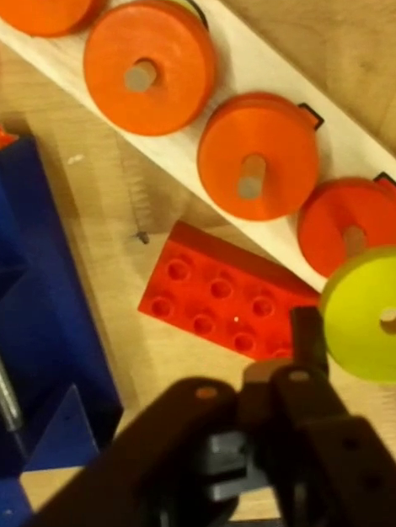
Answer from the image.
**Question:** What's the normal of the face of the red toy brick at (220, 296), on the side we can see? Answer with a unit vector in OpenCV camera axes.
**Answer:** [-0.20, 0.35, -0.92]

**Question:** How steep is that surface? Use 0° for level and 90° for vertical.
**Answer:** 5°

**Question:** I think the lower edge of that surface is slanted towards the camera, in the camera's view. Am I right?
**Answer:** no

